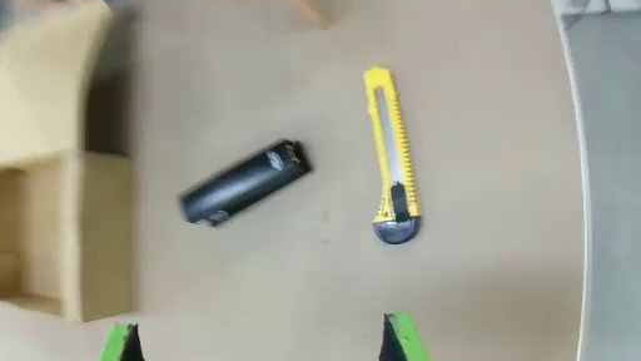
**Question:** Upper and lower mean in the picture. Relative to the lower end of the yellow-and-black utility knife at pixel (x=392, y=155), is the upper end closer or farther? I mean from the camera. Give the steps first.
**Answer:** Ends: upper (x=376, y=67); lower (x=404, y=243)
Axis, lower to upper (right, down, forward): [-0.12, -0.98, 0.17]
Result: Farther

